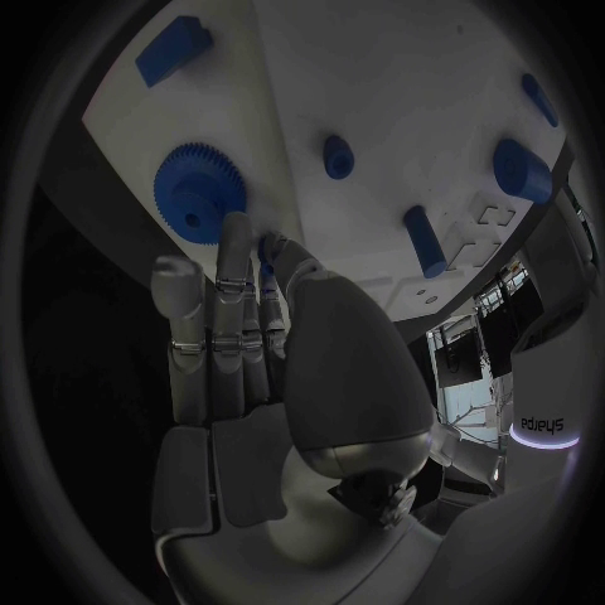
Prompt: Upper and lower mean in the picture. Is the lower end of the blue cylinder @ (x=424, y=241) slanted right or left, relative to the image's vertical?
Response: Right

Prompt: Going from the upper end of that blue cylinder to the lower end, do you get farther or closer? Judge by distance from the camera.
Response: Closer

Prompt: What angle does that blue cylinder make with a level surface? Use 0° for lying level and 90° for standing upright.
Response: 89°

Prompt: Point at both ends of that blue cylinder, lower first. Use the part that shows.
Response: (x=437, y=275) and (x=410, y=209)

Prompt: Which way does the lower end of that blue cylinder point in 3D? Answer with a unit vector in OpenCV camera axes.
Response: x=0.06, y=0.91, z=-0.40

